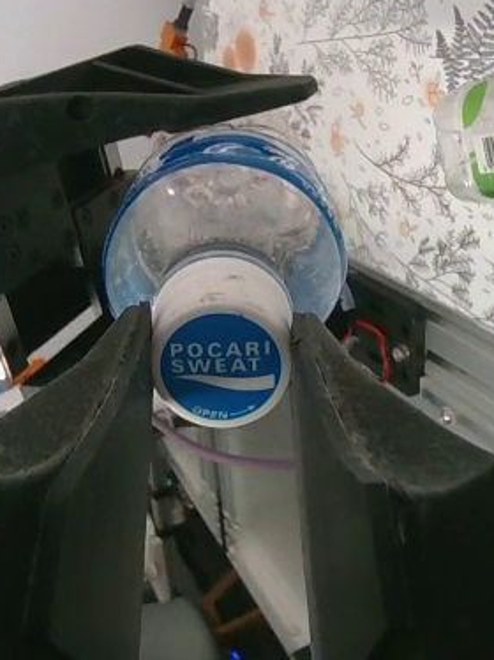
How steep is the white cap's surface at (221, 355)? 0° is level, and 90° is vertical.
66°.
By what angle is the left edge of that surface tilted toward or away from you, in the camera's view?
0°.
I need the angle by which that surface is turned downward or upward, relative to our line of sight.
Downward by 24°.
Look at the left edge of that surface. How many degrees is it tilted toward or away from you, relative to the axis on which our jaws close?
Toward me by 1°.
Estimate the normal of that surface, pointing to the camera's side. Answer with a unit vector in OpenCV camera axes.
[0.03, 0.38, -0.93]
